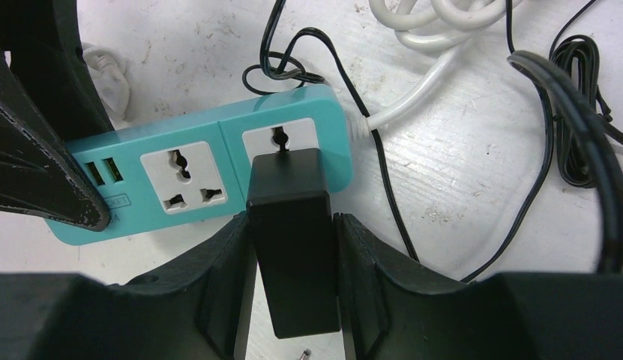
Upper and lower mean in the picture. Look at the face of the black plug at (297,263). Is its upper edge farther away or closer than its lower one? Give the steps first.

Normal (right, down, forward): [0.05, 0.39, -0.92]
Result: Closer

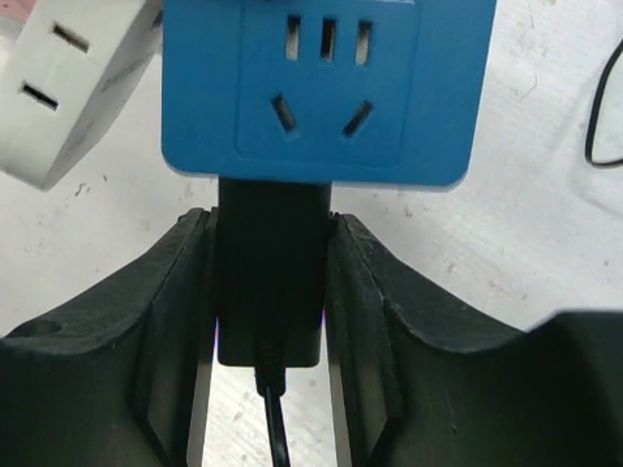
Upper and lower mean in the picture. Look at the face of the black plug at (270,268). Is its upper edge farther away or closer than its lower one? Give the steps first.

Normal (right, down, forward): [0.06, 0.40, -0.91]
Result: Closer

